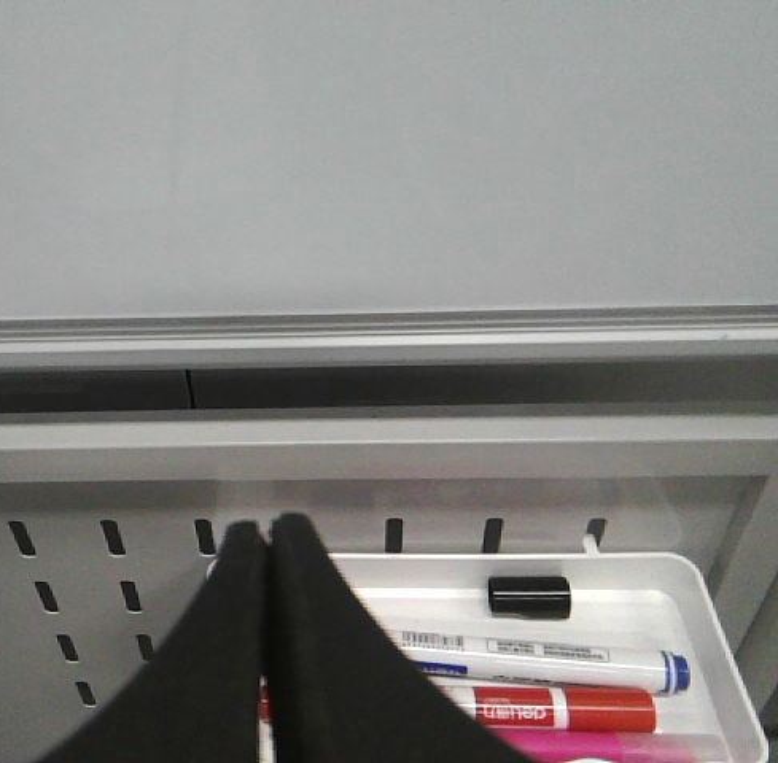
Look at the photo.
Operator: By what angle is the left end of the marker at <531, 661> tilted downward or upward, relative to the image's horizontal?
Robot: Upward by 4 degrees
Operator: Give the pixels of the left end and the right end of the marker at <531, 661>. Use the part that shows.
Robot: <390, 650> and <689, 673>
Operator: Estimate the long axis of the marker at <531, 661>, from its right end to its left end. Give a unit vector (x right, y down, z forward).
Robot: [-1.00, -0.02, 0.02]
